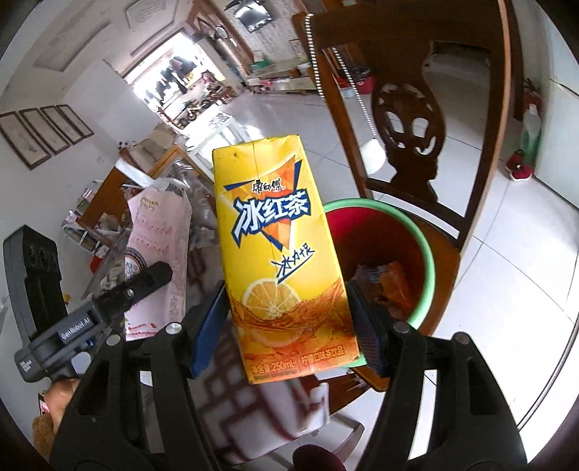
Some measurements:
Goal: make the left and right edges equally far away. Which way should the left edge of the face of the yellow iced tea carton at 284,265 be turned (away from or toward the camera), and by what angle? turn it toward the camera by 1°
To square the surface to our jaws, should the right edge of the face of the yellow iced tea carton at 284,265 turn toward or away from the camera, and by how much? 0°
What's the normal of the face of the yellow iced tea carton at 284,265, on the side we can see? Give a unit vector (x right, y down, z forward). (0.01, -0.23, -0.97)
